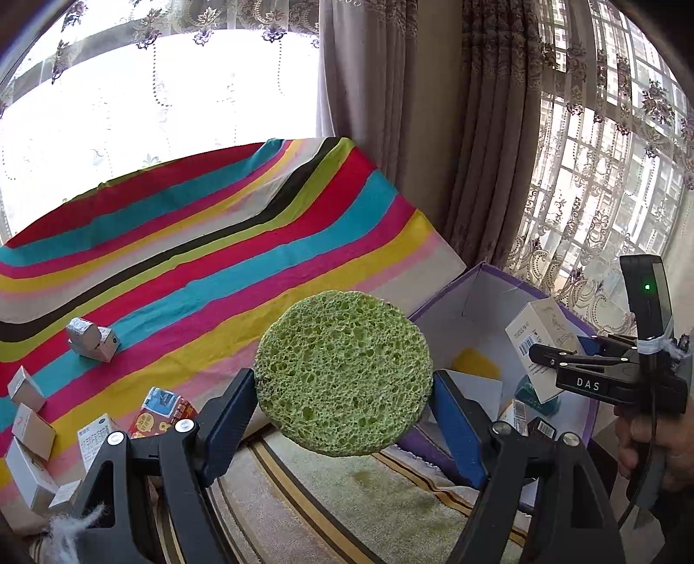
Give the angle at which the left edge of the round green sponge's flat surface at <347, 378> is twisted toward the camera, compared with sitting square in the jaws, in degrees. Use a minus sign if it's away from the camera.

-2

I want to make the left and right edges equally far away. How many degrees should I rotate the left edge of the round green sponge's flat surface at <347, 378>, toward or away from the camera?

0 deg

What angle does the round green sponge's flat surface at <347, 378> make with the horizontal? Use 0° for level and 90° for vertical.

19 deg

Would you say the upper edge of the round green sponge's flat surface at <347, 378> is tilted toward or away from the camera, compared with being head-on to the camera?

away from the camera

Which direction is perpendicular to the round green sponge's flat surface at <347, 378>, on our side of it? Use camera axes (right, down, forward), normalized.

[-0.01, -0.59, -0.81]

